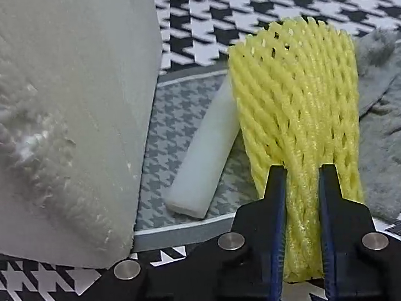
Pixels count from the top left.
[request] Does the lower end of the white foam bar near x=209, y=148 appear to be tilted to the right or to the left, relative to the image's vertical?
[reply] Left
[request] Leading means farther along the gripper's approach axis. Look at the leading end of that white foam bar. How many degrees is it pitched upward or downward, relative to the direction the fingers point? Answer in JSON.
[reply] {"direction": "up", "degrees": 29}
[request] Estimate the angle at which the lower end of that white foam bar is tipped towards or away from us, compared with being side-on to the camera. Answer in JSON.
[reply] {"direction": "towards", "degrees": 32}
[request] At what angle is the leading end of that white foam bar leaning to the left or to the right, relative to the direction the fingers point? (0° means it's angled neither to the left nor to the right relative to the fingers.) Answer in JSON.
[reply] {"direction": "right", "degrees": 10}
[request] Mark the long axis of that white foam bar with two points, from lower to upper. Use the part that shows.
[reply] x=184, y=216 and x=236, y=81
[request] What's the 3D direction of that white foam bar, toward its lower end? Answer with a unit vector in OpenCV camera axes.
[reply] x=-0.33, y=0.80, z=-0.49
